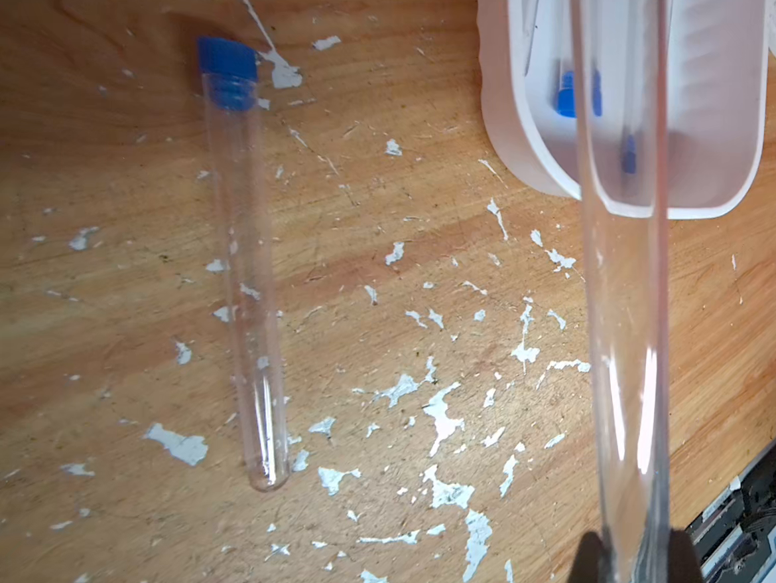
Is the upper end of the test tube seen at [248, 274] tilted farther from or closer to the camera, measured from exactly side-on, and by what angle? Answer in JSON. {"direction": "closer", "degrees": 4}
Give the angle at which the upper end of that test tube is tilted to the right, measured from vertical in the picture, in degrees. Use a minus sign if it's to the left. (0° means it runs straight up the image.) -6
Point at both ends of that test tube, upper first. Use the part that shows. [225, 39] and [269, 490]
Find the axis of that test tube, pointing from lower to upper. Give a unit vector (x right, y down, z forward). [-0.05, -0.99, -0.11]
